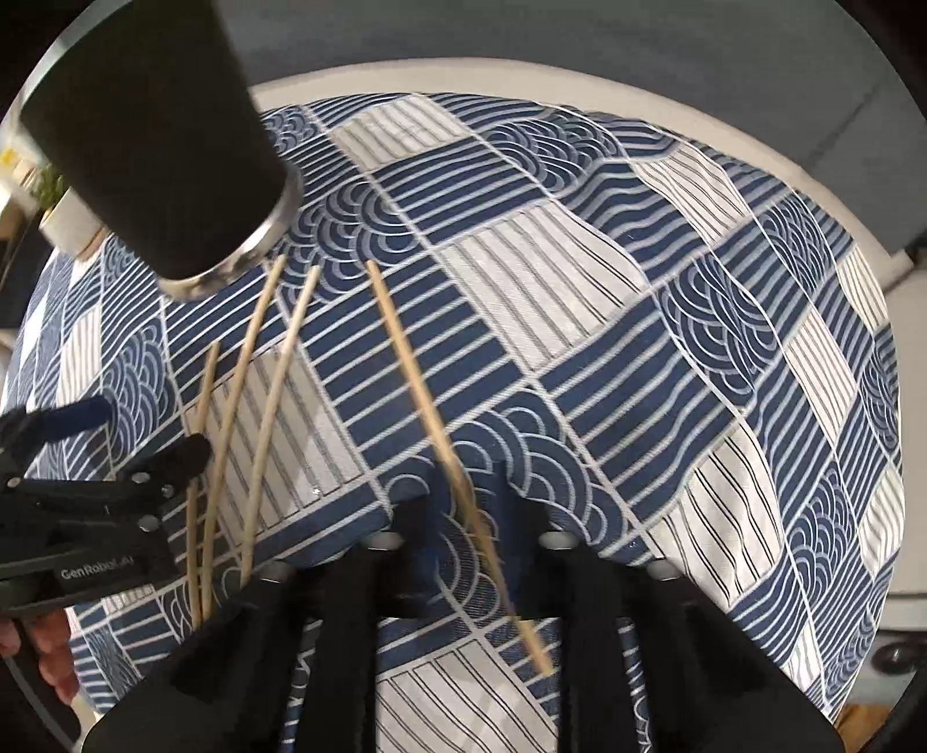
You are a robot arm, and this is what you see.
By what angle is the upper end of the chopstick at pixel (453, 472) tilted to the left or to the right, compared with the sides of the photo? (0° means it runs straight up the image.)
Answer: To the left by 23 deg.
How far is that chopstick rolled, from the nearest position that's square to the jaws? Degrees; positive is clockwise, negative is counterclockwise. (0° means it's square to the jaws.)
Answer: -27
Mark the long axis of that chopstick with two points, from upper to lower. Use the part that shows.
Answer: (369, 260) and (547, 676)
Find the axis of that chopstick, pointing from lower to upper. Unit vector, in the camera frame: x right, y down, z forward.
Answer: (-0.39, -0.87, 0.29)
